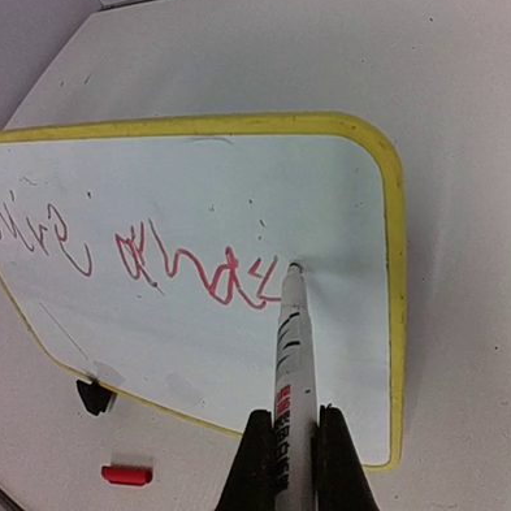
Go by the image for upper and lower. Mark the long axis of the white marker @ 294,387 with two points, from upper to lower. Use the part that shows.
294,264 and 294,510

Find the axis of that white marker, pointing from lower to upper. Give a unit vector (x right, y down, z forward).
x=0.08, y=-0.37, z=0.92

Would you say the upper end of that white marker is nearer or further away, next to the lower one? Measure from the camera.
Further away

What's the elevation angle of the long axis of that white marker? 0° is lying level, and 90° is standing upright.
39°

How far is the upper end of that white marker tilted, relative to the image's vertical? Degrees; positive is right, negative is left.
0

